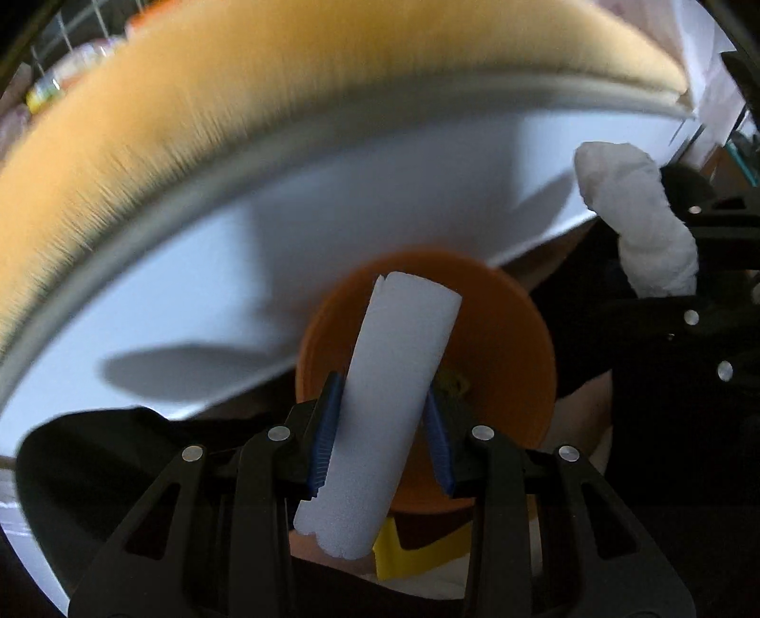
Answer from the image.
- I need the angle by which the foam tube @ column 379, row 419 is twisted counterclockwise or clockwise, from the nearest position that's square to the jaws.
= 19° clockwise
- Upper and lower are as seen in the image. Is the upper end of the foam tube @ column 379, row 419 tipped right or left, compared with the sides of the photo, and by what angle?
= 18° right
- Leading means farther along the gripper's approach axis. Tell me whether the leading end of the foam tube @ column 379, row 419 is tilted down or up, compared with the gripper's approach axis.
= up
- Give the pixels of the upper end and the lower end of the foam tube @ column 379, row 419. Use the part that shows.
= column 422, row 278 and column 332, row 556
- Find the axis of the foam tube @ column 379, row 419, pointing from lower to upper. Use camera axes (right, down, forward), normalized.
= x=0.30, y=-0.94, z=0.18
